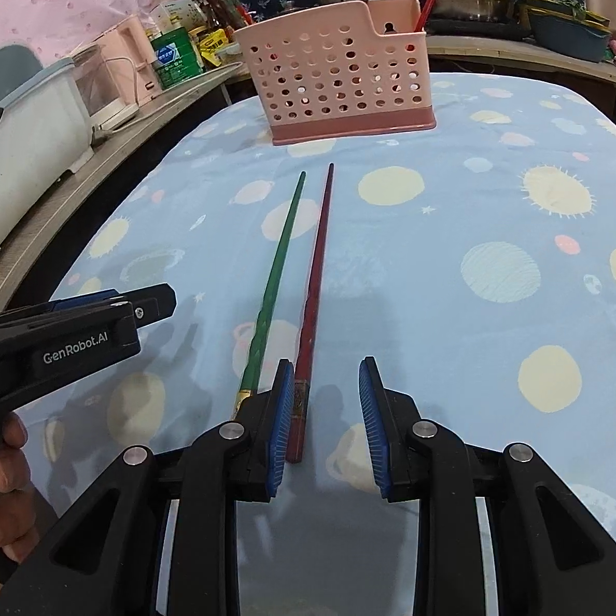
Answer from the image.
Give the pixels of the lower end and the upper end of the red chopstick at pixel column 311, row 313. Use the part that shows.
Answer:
column 292, row 463 and column 331, row 163
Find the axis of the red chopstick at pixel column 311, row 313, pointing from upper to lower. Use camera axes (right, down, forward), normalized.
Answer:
(-0.11, 0.81, -0.57)
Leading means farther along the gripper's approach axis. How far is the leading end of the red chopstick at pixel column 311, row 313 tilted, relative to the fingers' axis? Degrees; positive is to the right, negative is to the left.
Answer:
6
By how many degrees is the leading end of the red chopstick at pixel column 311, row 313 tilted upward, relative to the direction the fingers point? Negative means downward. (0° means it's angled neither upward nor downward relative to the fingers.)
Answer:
37
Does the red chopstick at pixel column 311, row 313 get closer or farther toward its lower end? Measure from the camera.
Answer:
closer
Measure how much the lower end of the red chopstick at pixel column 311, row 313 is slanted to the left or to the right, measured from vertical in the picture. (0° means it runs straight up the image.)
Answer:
7 degrees left
